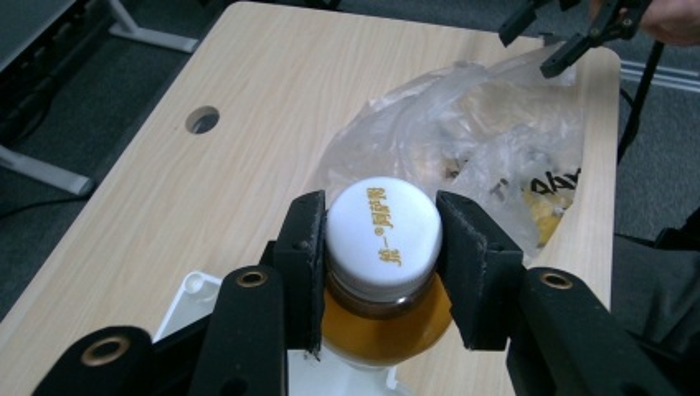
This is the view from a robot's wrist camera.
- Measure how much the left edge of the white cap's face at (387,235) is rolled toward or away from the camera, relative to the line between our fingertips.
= 0 degrees
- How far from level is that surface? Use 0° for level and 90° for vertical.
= 10 degrees
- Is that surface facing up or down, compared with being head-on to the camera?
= up
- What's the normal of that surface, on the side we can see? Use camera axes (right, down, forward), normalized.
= (0.00, -0.55, -0.84)
